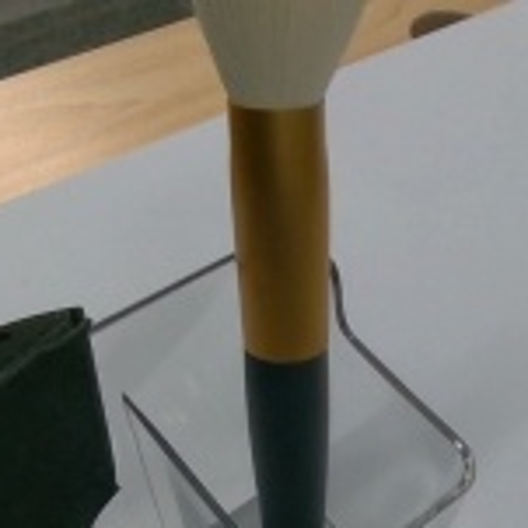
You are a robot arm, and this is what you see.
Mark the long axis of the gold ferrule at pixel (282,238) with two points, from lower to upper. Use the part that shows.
(288,361) and (275,106)

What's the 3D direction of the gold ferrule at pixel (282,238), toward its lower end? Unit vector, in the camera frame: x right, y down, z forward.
(0.04, 0.93, 0.37)

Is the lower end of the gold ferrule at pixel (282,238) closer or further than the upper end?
Further

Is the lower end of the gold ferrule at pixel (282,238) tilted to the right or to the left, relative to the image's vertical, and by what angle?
Right by 3 degrees

